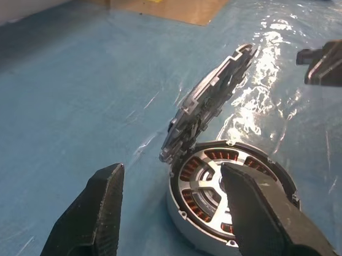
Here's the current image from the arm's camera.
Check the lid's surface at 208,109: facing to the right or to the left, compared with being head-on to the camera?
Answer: Right
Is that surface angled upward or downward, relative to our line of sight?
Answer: Down
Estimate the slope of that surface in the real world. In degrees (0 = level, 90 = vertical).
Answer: 83 degrees
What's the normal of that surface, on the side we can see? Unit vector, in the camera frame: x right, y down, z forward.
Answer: x=0.70, y=0.59, z=-0.41
